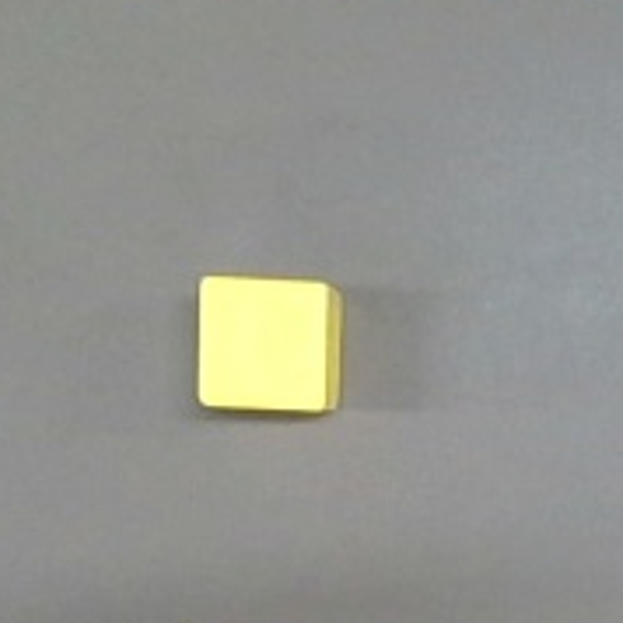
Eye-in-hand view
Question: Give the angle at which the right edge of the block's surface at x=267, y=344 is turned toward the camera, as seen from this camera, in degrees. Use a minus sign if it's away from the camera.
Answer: 11

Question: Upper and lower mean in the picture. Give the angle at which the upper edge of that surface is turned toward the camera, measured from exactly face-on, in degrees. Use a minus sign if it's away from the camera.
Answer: 1

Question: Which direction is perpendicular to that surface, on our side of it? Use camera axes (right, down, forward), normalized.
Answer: [-0.16, 0.00, -0.99]

